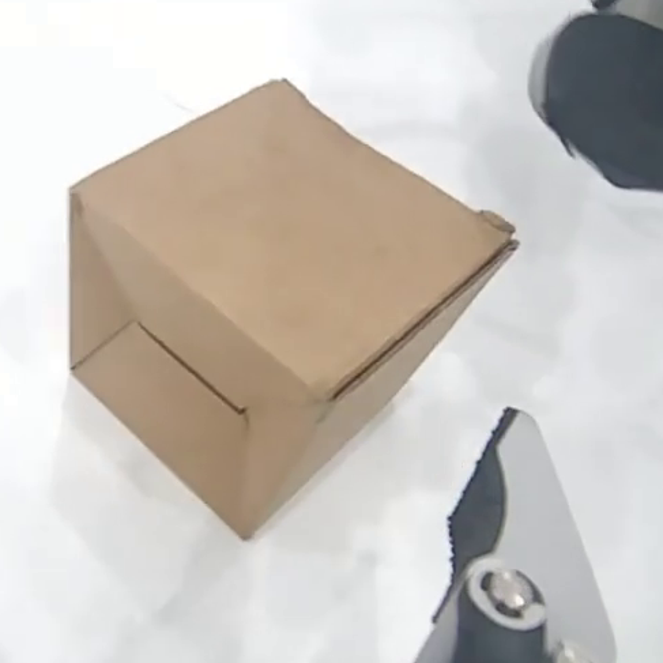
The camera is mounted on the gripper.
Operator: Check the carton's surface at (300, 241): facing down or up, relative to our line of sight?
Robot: Up.
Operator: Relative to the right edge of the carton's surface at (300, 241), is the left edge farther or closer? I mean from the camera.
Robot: Closer.
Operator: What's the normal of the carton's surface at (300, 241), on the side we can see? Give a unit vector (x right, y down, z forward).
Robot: x=0.30, y=-0.59, z=-0.75
